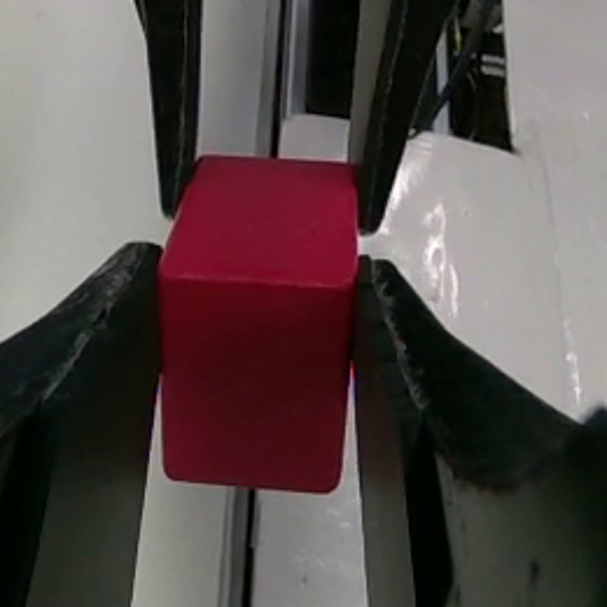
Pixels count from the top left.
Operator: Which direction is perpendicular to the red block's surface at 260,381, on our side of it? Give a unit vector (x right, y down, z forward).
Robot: (-0.05, 0.62, -0.78)
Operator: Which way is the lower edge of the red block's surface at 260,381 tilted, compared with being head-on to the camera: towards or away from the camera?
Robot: away from the camera
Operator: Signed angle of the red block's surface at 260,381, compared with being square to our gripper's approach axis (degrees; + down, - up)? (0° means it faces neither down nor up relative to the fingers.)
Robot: -20
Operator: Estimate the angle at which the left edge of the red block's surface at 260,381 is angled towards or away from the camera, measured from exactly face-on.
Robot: 7° away from the camera
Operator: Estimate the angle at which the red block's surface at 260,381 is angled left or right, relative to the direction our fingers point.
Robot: 3° left
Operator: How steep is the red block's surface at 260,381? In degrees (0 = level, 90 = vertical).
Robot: 57°
